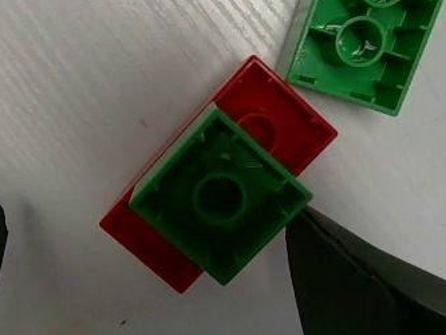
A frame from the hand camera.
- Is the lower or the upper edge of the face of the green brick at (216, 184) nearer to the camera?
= The upper edge.
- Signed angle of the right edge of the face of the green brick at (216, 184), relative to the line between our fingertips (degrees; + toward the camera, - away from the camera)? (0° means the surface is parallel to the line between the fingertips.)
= 2
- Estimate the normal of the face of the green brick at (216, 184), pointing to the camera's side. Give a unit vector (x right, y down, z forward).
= (0.07, 0.23, -0.97)
